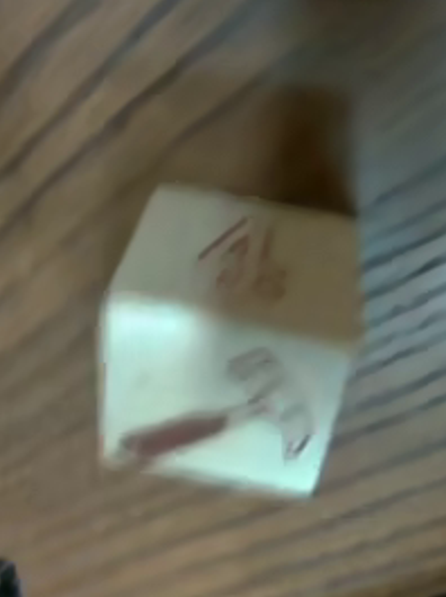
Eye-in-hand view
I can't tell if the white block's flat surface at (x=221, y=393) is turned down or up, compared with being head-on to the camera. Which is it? down
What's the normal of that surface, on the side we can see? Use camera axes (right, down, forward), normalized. x=-0.13, y=0.49, z=-0.86
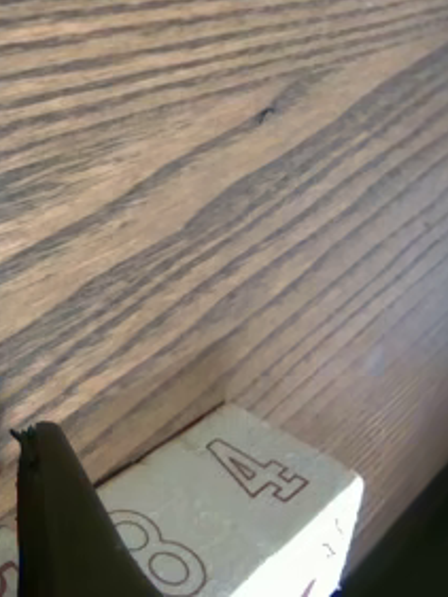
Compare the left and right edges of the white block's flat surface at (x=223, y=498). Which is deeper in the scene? right
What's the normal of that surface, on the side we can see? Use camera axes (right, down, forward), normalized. x=0.15, y=-0.88, z=-0.44
